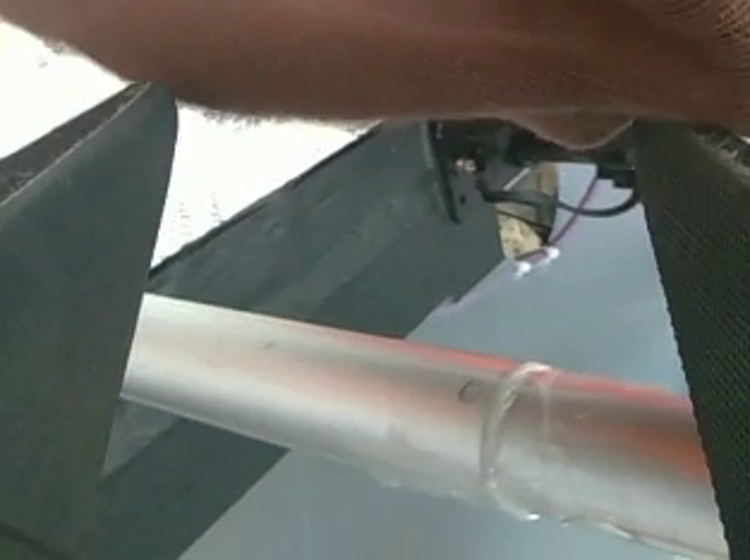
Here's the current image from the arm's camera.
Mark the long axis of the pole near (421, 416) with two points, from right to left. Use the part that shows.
(730, 491) and (130, 342)
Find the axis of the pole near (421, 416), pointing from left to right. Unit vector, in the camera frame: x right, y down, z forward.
(0.84, 0.14, -0.52)
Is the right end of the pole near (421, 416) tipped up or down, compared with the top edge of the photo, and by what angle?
Down by 14 deg.
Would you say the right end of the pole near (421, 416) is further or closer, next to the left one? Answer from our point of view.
Closer.
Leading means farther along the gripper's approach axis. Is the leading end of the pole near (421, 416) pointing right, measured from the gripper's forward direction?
Nope.
